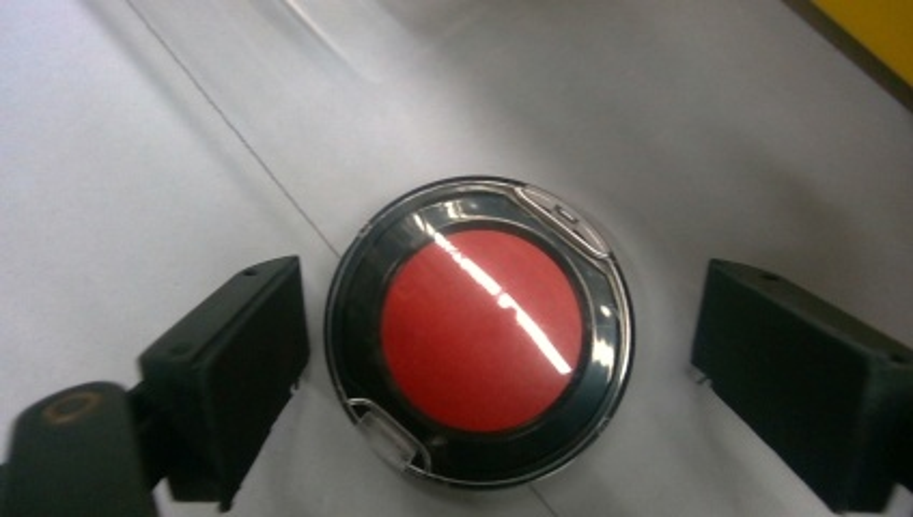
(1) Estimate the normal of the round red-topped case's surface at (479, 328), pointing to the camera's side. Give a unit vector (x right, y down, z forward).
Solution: [0.00, -0.19, -0.98]
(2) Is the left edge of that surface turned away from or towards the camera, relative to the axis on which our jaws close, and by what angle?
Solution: 0°
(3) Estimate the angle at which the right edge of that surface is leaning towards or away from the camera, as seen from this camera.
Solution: 3° away
